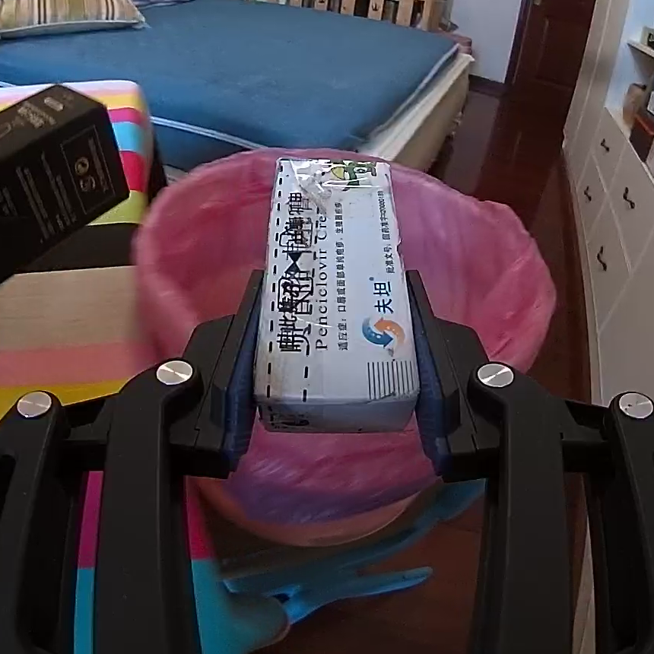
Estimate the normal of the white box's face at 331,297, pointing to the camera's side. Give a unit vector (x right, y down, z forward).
[0.02, -0.50, -0.87]

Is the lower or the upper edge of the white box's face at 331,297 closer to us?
lower

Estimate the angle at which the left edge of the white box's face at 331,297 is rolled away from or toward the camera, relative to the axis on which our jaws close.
2 degrees toward

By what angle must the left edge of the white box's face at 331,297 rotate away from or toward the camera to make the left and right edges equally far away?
turn it 2 degrees away from the camera

